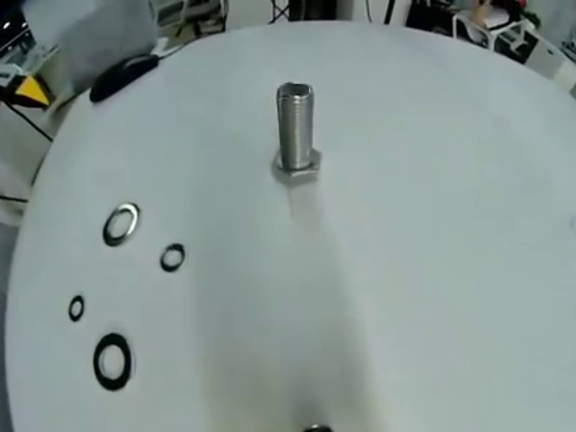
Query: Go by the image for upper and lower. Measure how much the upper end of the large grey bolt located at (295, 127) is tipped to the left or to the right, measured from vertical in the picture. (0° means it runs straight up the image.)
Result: 2 deg to the left
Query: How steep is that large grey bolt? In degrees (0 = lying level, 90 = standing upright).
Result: 89 deg
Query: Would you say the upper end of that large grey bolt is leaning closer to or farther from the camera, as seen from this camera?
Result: Closer to the camera
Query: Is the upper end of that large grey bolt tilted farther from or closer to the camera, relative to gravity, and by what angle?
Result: 1 deg farther from the camera
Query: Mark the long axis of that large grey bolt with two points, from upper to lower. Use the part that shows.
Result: (293, 82) and (297, 172)
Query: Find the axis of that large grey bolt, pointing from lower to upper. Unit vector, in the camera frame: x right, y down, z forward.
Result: (-0.06, -0.55, -0.83)
